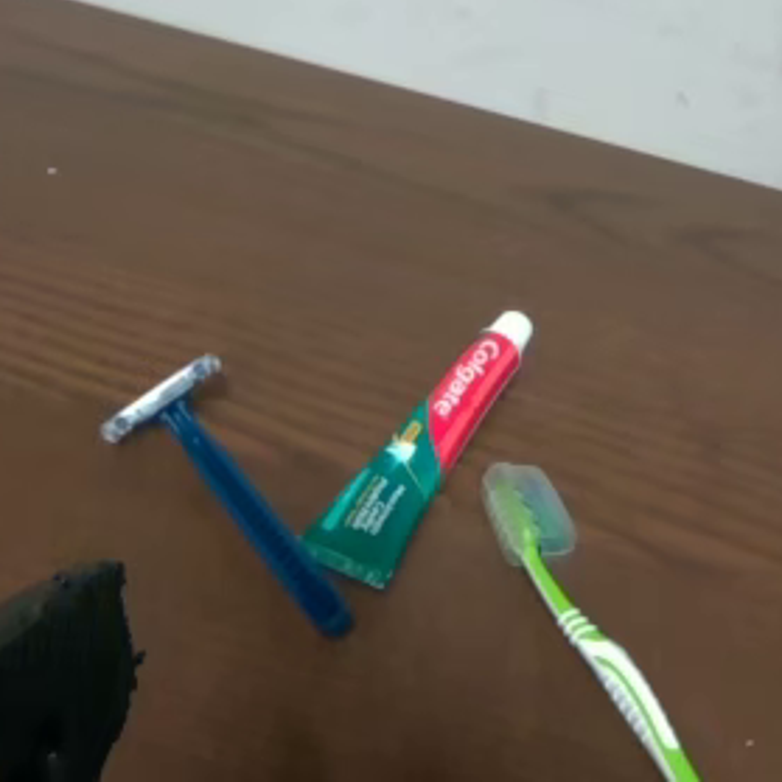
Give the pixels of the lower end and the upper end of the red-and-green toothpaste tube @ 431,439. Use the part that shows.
334,572 and 523,314

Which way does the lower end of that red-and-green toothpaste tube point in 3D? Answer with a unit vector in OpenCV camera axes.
[-0.51, 0.62, -0.60]

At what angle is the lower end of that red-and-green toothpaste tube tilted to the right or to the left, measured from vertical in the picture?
36 degrees left

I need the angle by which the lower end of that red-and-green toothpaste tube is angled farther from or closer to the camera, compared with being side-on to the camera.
37 degrees closer

